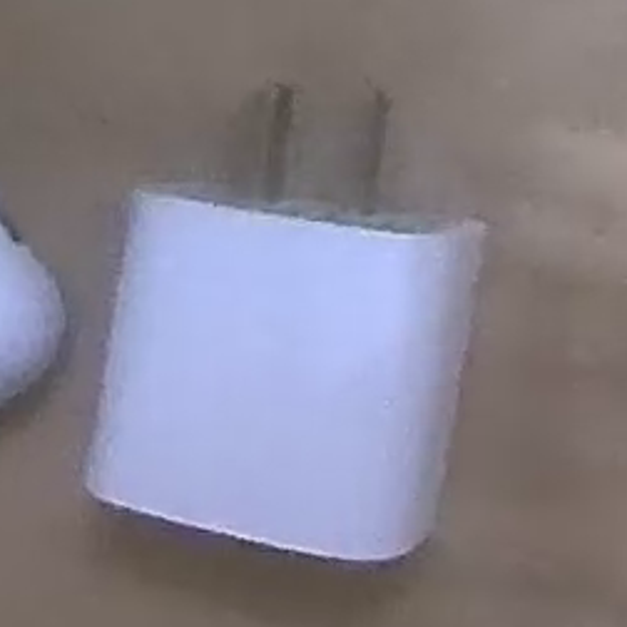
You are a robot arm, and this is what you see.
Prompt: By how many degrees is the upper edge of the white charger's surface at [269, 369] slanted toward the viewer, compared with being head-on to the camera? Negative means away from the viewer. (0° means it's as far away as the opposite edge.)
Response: 12

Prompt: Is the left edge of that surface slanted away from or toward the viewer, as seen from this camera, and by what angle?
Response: away by 16 degrees

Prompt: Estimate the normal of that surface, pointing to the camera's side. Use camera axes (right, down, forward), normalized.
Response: x=-0.24, y=0.17, z=-0.96

